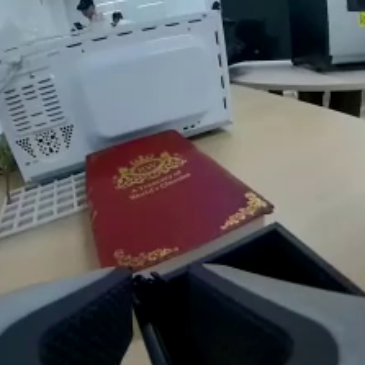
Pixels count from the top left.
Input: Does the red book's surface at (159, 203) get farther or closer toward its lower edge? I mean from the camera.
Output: closer
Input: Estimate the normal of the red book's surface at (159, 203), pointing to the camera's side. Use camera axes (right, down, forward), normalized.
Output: x=-0.16, y=-0.80, z=-0.57
